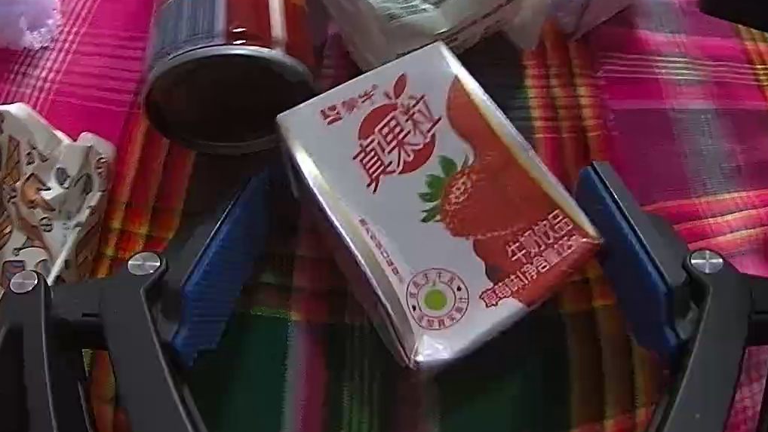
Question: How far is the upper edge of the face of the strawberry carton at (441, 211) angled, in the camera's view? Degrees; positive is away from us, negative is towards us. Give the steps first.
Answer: Normal (right, down, forward): [-0.04, -0.26, -0.97]
Result: 16

